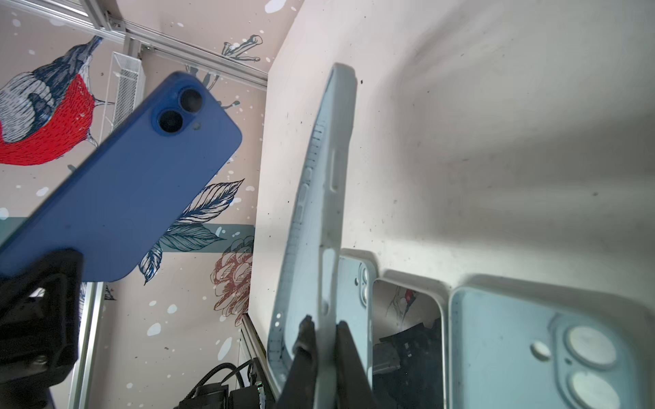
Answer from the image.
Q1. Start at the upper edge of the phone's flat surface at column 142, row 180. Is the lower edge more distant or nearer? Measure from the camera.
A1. More distant.

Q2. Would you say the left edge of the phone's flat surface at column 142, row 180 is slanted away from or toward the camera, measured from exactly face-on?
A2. Toward.

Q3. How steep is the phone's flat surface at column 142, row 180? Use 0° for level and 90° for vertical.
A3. 65 degrees.

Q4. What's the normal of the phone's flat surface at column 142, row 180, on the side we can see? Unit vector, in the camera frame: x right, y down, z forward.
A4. (0.71, 0.51, -0.49)

